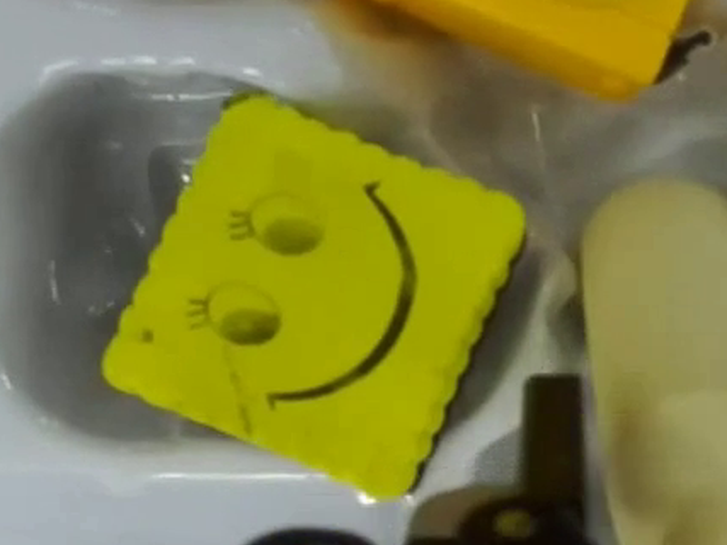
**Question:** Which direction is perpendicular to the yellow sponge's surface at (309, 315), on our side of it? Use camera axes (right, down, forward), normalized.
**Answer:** (-0.10, -0.08, -0.99)

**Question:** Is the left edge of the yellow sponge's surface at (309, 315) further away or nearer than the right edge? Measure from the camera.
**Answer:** further away

